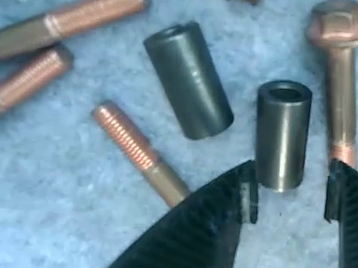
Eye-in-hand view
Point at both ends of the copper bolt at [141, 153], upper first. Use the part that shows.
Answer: [100, 104] and [181, 201]
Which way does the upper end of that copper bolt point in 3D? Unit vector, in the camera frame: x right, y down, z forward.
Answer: (-0.58, -0.78, -0.23)
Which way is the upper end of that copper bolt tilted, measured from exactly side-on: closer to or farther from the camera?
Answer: Closer.
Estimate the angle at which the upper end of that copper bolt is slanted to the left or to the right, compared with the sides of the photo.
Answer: 40° left.
